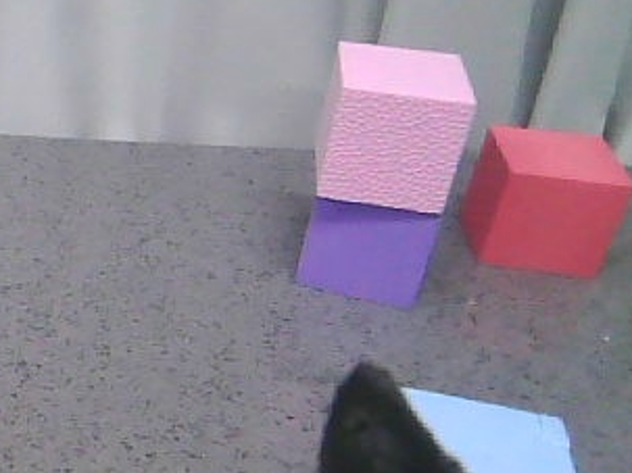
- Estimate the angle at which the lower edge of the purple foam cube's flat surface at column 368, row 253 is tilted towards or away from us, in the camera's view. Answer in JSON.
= {"direction": "away", "degrees": 33}
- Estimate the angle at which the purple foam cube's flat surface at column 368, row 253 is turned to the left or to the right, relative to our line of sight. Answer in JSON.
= {"direction": "left", "degrees": 5}
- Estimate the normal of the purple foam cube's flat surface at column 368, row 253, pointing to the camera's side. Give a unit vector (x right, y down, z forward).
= (-0.11, 0.53, -0.84)
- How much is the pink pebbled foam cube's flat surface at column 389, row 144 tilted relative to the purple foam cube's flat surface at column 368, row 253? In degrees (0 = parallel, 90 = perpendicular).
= 5°.
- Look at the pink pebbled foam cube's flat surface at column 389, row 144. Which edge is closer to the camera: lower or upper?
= The upper edge.
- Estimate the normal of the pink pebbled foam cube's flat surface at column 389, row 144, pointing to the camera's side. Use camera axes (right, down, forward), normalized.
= (-0.03, 0.50, -0.87)
